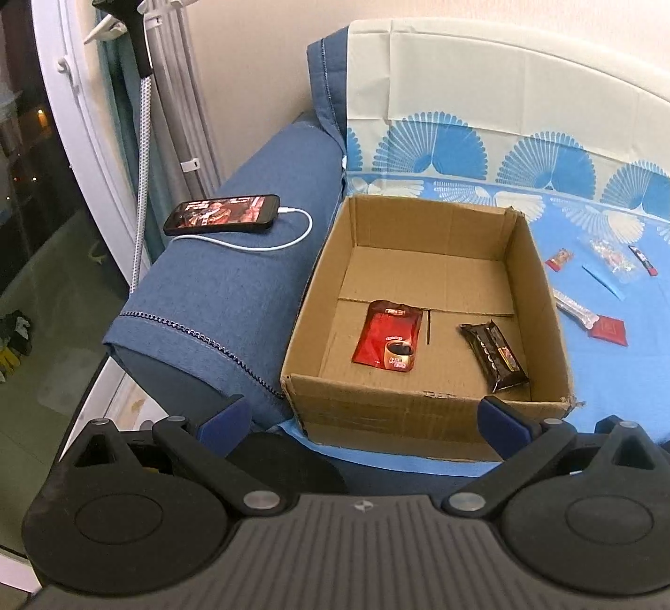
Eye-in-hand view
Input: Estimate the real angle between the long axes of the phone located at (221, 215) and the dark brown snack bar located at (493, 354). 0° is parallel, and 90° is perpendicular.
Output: 80°
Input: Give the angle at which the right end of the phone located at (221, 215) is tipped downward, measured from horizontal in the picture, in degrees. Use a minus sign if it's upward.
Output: -4
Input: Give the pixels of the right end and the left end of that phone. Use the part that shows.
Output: (280, 213) and (163, 220)
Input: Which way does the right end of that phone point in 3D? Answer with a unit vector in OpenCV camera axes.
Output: x=1.00, y=0.00, z=-0.03
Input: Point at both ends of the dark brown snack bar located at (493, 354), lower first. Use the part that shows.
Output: (514, 391) and (471, 317)
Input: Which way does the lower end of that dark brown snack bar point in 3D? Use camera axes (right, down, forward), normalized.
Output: x=0.15, y=0.65, z=-0.74
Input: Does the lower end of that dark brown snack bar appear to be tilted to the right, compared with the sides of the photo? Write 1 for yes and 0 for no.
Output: 1
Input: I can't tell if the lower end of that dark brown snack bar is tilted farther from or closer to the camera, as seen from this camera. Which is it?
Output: Closer
